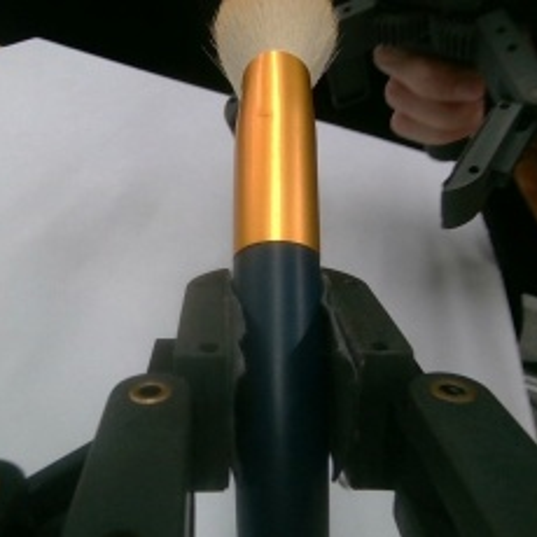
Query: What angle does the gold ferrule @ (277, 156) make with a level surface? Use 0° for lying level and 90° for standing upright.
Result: 27°
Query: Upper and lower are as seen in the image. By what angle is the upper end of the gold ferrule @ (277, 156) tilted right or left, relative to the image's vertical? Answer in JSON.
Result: {"direction": "right", "degrees": 2}
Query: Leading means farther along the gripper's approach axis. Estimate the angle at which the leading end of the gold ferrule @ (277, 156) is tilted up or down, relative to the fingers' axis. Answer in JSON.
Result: {"direction": "up", "degrees": 47}
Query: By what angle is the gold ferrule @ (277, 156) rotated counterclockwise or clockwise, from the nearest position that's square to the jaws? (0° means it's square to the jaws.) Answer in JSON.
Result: {"direction": "clockwise", "degrees": 6}
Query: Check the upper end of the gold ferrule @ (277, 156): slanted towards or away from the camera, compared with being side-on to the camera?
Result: away
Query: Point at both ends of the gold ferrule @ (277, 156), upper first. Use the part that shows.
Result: (281, 52) and (273, 251)
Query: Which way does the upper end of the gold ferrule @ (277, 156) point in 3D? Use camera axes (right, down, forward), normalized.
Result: (0.04, -0.89, 0.45)
